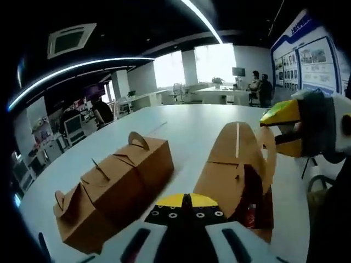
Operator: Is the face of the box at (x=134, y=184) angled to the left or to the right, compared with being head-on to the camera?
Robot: Right.
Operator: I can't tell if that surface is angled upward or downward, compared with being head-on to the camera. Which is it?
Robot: Down.
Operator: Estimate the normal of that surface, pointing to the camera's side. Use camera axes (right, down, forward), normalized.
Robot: [0.82, 0.08, -0.57]
